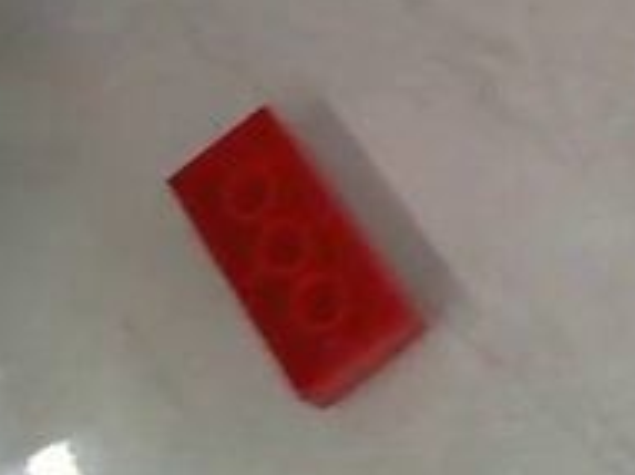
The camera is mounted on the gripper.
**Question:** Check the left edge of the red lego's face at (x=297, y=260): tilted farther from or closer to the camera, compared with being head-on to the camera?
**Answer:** farther

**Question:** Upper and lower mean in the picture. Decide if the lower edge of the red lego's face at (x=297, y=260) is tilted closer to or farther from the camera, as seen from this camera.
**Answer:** closer

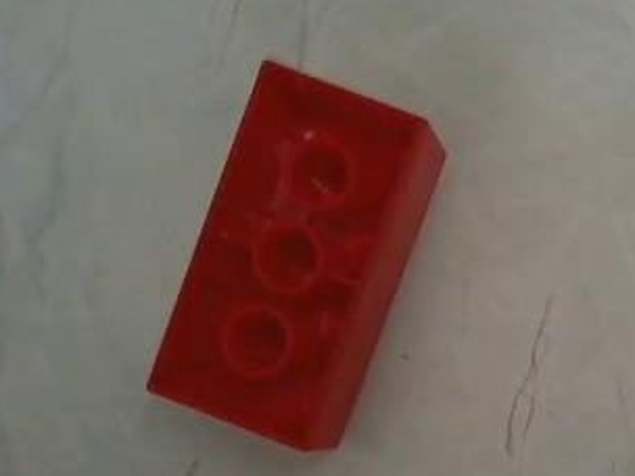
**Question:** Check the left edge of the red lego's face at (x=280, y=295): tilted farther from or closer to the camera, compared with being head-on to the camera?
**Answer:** farther

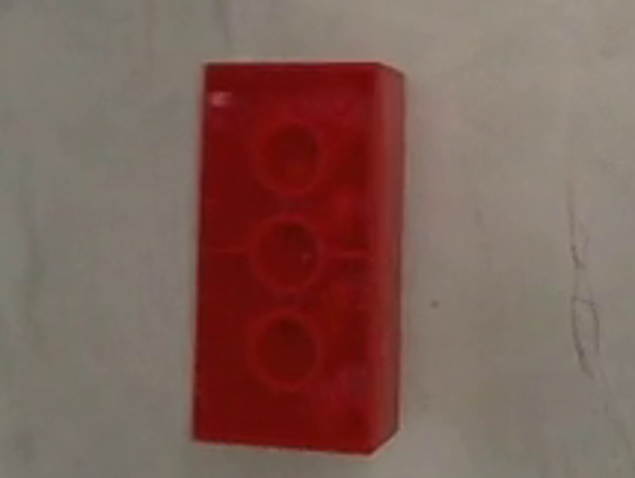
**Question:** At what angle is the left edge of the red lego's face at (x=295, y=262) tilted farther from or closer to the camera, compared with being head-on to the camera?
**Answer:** 19 deg farther

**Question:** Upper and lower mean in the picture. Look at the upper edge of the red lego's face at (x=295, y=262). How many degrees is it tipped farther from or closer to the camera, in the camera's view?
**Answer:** 3 deg closer

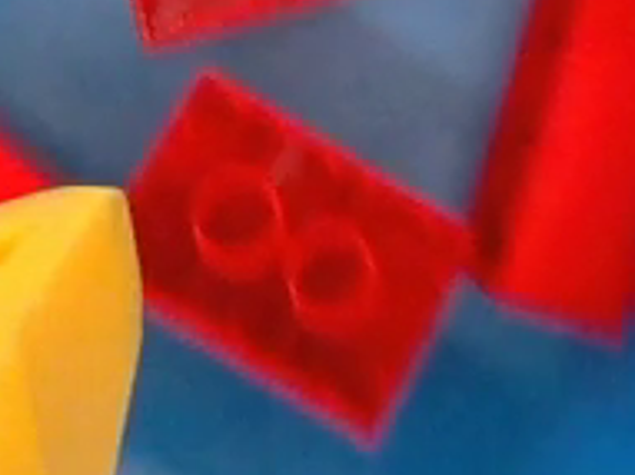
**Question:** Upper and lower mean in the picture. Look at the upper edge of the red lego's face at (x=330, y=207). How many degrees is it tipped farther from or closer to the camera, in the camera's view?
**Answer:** 6 deg closer

